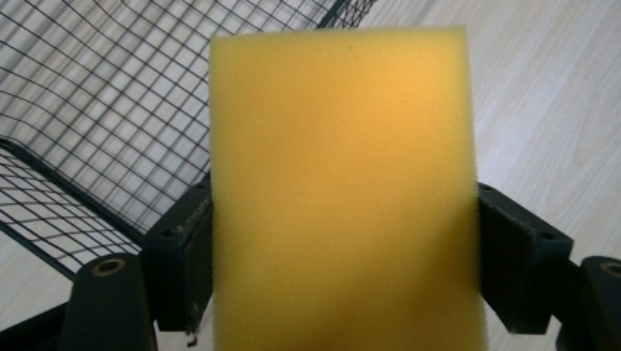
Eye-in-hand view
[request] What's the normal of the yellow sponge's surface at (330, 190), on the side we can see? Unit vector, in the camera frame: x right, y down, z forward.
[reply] [-0.02, -0.02, -1.00]
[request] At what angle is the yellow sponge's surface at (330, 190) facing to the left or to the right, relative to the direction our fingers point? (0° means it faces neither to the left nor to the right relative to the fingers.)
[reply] 1 deg to the left
